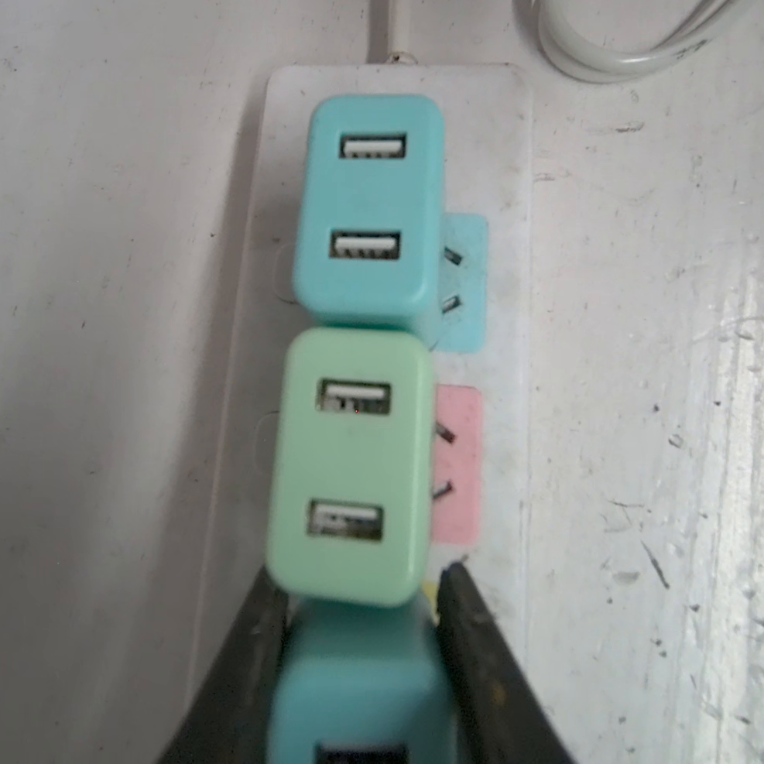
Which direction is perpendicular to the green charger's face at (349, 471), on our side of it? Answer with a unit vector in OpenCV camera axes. (-0.06, -0.05, -1.00)
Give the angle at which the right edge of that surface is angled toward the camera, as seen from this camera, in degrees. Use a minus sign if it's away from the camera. 7
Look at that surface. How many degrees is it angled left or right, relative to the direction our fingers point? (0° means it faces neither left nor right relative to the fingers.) Left by 8 degrees.
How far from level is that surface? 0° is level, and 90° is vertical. 2 degrees.
